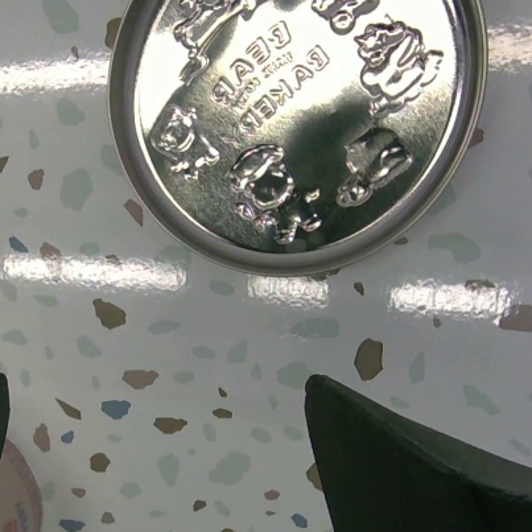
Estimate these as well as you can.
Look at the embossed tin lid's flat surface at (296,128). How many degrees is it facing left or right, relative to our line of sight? 6 degrees left
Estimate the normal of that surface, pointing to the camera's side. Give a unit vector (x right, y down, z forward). (-0.15, 0.25, -0.96)
